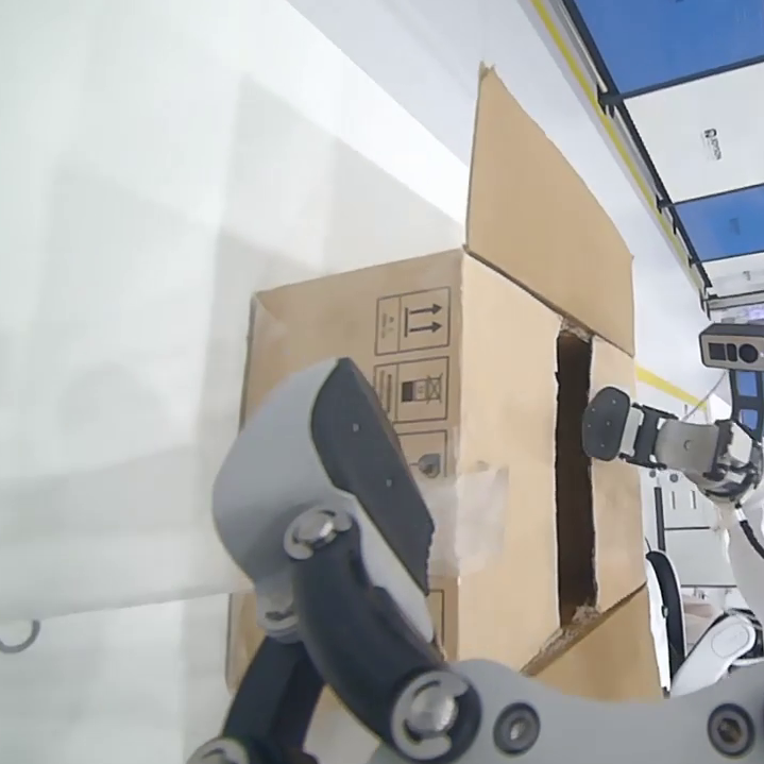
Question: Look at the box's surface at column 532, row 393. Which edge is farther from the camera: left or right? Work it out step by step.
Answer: Normal (right, down, forward): [0.71, -0.07, -0.70]
Result: The right edge.

